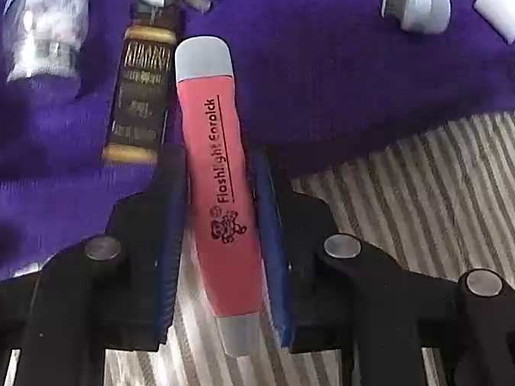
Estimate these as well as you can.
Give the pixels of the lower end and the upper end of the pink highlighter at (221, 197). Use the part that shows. (246, 355) and (198, 36)
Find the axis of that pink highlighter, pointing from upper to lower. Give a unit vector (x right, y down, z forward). [0.16, 0.98, -0.07]
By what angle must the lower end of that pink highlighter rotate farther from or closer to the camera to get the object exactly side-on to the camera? turn it farther from the camera by 5°
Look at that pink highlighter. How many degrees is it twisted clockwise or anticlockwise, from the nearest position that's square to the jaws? anticlockwise by 11°
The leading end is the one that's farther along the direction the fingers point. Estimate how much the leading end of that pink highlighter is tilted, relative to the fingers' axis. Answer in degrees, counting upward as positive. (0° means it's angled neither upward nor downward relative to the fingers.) 51
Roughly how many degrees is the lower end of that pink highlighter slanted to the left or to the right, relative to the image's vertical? right by 8°
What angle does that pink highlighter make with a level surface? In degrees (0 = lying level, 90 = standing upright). 7°
